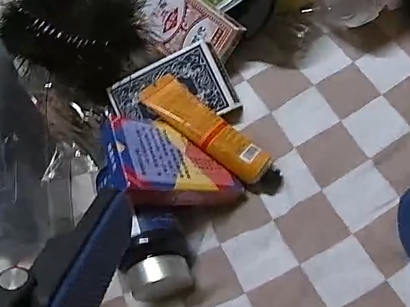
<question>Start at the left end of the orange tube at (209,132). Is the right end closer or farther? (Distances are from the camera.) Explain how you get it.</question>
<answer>Ends: right (272,179); left (148,83)
Axis, left to right (right, down, forward): [0.78, 0.61, -0.16]
Result: closer</answer>
